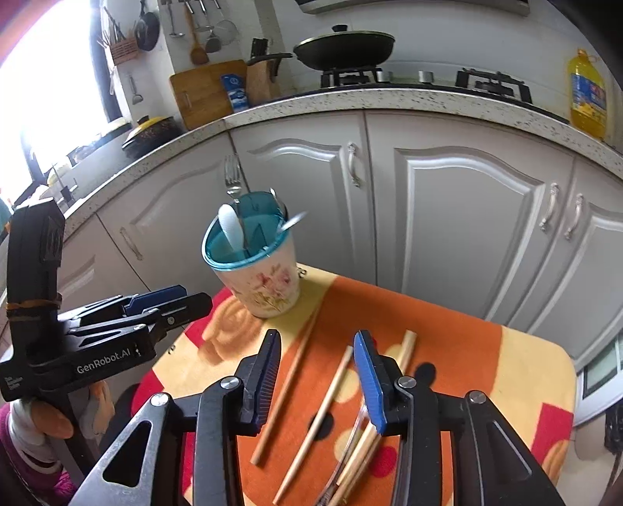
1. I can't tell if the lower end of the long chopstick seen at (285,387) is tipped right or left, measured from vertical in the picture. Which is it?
Left
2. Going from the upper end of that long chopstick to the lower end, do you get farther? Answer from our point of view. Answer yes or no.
No
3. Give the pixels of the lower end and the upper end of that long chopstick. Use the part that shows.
(253,464) and (317,308)
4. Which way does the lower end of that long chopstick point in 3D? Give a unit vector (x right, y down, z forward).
x=-0.32, y=0.64, z=-0.69
